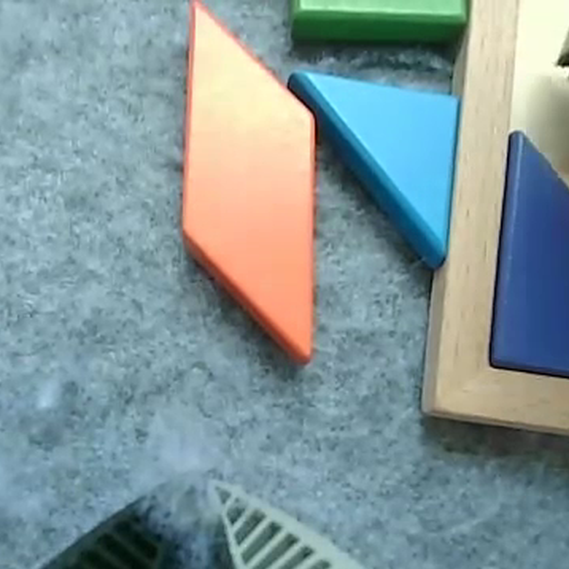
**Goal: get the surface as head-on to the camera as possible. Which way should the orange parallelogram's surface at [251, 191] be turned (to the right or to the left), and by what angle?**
turn it 3° to the left

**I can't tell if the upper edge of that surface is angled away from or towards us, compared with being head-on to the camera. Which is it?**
away from us

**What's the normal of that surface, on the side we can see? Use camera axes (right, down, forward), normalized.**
[0.09, -0.28, -0.95]

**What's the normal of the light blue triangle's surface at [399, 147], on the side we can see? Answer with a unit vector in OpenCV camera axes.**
[0.11, -0.29, -0.95]

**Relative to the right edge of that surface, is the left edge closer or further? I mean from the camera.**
closer

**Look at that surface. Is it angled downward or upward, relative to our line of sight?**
upward

